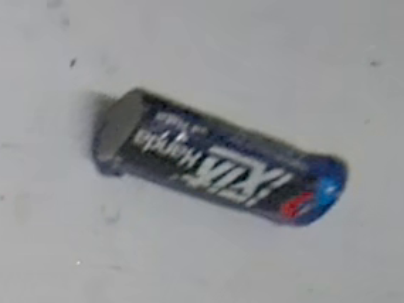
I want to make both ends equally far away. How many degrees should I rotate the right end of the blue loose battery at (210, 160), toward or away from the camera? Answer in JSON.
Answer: {"turn": "toward", "degrees": 37}
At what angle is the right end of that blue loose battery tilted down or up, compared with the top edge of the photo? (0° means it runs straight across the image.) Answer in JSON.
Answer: {"direction": "down", "degrees": 18}
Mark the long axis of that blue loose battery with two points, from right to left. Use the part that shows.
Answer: (337, 202) and (92, 122)
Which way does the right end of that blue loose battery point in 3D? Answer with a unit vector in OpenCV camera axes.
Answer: (0.72, 0.35, 0.59)
